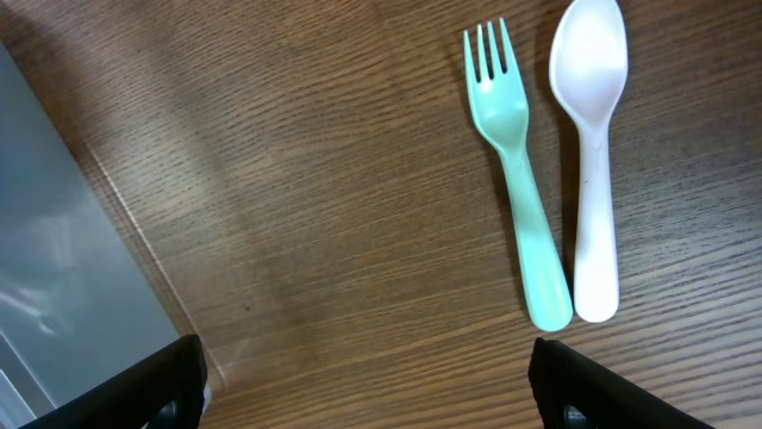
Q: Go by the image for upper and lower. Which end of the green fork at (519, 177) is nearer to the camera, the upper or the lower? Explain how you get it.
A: Ends: lower (555, 330); upper (481, 23)
Axis, upper to lower (right, down, forward): (0.30, 0.93, 0.22)
Result: the upper end
